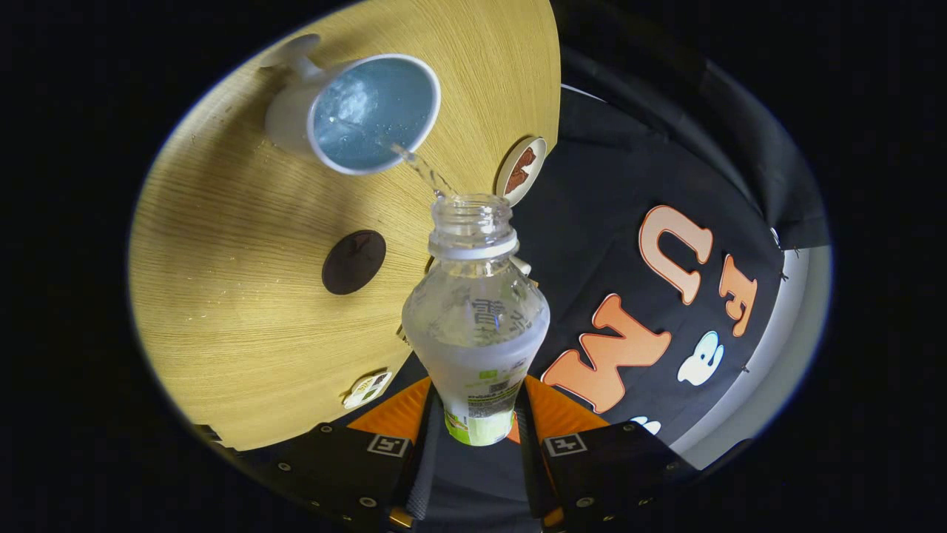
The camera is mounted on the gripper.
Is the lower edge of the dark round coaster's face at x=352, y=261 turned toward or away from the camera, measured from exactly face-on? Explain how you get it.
Normal (right, down, forward): x=0.79, y=0.55, z=-0.27
Result: away from the camera
